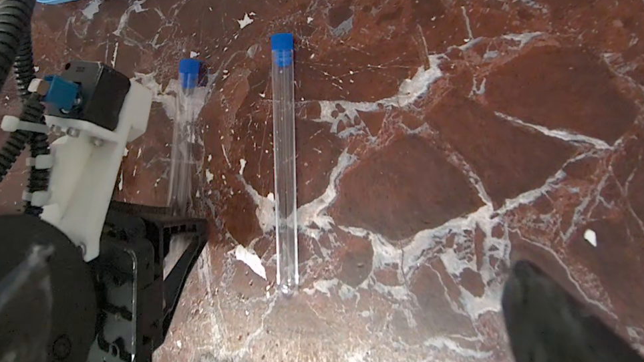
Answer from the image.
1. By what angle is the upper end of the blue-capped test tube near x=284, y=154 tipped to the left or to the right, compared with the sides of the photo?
2° to the left.
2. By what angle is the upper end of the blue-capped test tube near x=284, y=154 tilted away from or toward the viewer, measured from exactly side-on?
3° toward the viewer.
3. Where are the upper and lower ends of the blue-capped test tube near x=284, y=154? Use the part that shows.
x=280, y=33 and x=289, y=293
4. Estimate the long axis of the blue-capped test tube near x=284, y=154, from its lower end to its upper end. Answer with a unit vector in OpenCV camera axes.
(-0.04, -0.99, -0.10)
